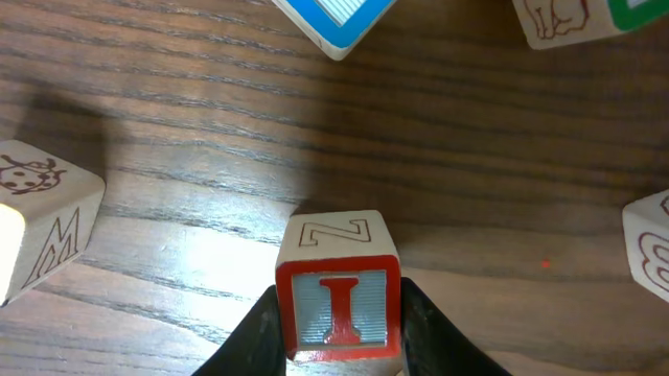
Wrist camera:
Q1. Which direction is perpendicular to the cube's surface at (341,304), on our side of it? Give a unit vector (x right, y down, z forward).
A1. (0.00, 0.24, -0.97)

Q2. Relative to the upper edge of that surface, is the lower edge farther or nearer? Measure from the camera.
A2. Farther.

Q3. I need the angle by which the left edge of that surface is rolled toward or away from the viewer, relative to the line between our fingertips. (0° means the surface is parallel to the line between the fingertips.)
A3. 0 degrees.

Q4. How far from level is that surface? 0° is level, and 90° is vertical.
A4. 3 degrees.

